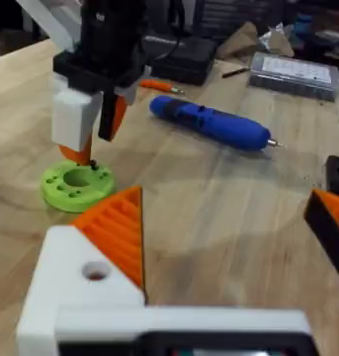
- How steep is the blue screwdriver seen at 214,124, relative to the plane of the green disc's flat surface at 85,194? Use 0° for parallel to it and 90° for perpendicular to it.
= 1 deg
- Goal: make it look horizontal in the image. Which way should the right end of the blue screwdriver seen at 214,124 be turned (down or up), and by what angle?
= turn it 20 deg up
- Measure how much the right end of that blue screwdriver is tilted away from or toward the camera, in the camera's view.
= 19 deg toward the camera
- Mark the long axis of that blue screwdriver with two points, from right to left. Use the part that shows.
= 281,148 and 151,101
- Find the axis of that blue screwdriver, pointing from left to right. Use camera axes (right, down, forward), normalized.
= x=0.84, y=0.39, z=-0.37
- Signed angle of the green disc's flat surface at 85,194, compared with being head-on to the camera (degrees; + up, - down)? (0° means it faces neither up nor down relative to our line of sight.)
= 50
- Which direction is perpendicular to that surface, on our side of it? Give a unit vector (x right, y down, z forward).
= x=0.13, y=-0.80, z=-0.59
